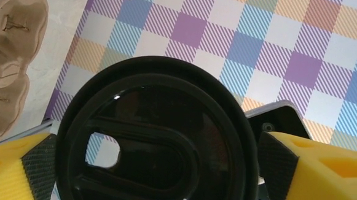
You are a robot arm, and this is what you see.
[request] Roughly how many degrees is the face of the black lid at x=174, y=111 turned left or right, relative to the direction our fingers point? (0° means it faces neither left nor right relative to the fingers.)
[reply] left by 6°
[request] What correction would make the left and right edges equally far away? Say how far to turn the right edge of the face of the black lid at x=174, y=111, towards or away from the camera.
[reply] turn it away from the camera by 1°
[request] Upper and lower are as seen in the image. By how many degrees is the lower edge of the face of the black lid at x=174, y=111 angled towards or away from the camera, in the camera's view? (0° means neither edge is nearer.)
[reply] away by 8°
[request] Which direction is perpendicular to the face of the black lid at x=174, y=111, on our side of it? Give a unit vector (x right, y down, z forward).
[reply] (-0.01, 0.09, -1.00)
